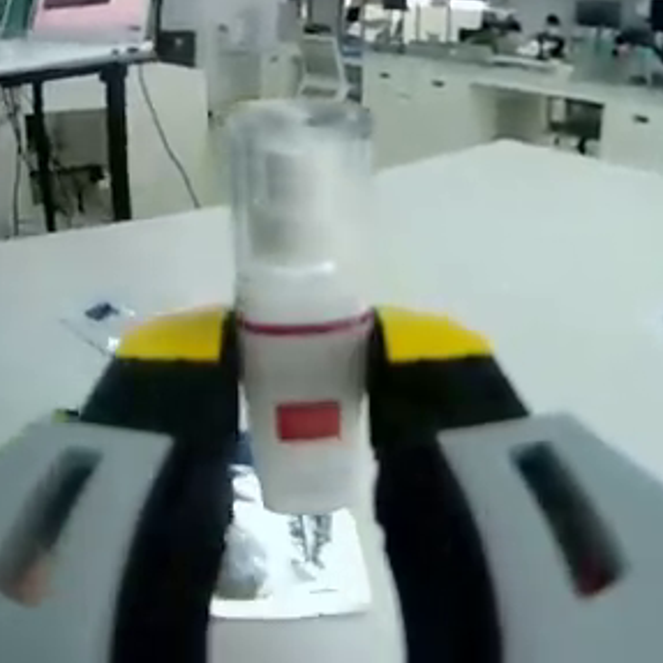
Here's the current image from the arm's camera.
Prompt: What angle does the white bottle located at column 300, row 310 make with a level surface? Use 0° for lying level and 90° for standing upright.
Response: 86°

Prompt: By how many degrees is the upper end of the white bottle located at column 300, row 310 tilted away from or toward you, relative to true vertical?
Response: 1° toward

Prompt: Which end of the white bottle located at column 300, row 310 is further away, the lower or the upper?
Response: lower

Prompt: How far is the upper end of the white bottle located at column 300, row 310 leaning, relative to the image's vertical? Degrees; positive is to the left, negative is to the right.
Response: 2

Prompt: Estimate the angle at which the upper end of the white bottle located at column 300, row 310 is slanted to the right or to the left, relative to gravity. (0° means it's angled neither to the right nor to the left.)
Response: 4° left

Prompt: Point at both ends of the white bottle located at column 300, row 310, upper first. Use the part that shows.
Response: column 294, row 101 and column 307, row 513

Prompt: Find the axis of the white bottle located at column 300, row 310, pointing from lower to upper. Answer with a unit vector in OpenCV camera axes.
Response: x=0.00, y=-0.81, z=-0.59

